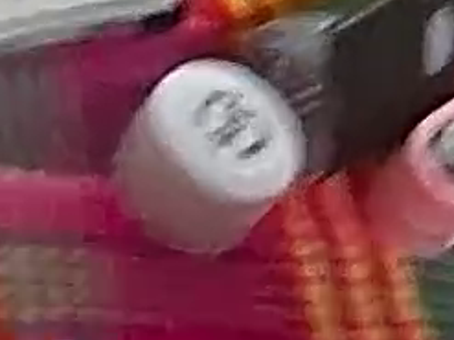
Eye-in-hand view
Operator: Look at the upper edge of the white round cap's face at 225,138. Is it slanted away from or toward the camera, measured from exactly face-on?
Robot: Away
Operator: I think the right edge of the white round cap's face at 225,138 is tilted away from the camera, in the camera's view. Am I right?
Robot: Yes
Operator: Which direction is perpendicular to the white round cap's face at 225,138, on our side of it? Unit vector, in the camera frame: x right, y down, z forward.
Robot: (0.47, -0.53, -0.71)
